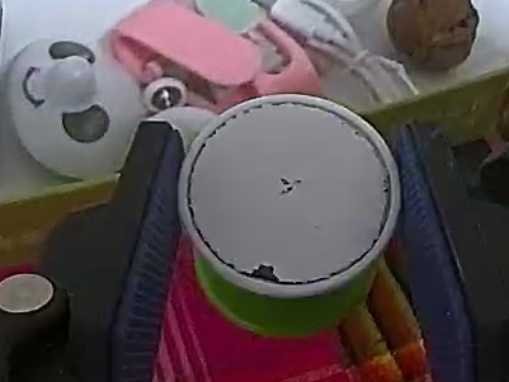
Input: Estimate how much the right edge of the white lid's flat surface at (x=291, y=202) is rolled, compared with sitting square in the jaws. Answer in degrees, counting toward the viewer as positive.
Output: -1
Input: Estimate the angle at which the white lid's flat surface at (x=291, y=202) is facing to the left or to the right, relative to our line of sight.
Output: To the right by 2°
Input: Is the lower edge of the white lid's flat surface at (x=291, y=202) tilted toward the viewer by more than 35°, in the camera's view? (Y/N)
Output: N
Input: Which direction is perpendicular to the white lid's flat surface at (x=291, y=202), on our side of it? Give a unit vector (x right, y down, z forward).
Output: [-0.01, -0.34, -0.94]
